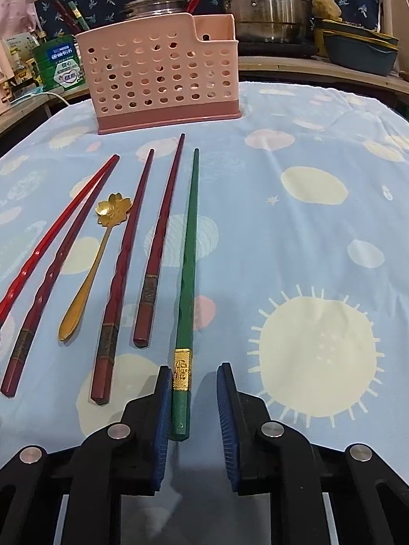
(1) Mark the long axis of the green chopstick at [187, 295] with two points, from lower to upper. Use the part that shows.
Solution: [178, 441] and [197, 148]
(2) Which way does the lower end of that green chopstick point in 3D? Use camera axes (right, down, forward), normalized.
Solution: [-0.01, 0.75, -0.66]
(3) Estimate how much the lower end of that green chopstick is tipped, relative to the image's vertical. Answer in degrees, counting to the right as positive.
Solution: -4
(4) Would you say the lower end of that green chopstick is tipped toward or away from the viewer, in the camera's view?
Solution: toward the viewer
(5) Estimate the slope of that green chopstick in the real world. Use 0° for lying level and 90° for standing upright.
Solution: 1 degree
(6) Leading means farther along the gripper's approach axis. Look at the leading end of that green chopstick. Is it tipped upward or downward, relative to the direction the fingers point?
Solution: upward
